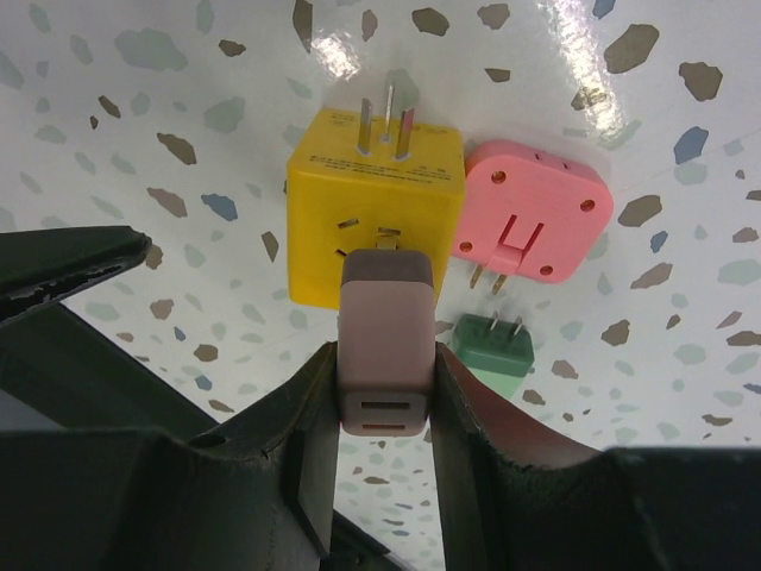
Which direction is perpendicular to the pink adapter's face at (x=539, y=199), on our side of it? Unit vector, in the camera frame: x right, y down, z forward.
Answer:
(-0.10, 0.62, -0.78)
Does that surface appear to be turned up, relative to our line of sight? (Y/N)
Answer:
N
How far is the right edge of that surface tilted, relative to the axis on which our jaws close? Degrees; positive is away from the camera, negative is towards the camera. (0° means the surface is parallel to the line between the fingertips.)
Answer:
-5
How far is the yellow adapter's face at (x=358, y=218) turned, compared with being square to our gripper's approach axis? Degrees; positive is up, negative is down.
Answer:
12
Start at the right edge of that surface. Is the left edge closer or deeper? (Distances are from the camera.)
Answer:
deeper
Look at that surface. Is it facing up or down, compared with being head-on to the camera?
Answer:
down
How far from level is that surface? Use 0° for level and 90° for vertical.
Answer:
1°
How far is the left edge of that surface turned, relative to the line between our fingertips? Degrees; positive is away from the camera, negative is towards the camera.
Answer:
4
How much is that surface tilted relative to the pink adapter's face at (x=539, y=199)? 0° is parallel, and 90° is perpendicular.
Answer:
1°
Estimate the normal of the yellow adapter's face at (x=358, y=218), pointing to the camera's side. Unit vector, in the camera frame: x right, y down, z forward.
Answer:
(-0.09, 0.60, -0.79)
